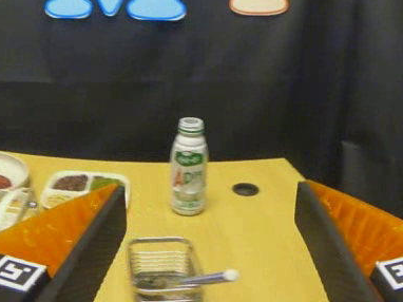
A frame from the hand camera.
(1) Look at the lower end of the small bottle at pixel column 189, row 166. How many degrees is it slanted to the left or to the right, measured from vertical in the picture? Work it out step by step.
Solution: Ends: lower column 188, row 214; upper column 190, row 117
Result: 1 deg left
